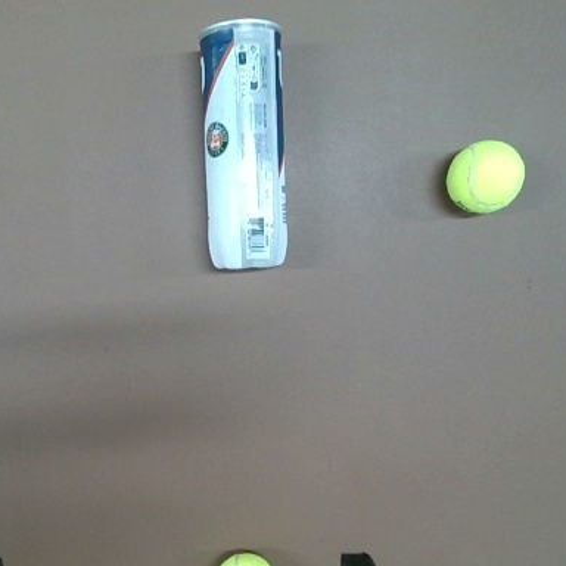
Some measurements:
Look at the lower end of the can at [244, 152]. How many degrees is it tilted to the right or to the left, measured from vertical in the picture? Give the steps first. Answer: Ends: lower [252, 268]; upper [236, 19]
Result: Right by 4°.
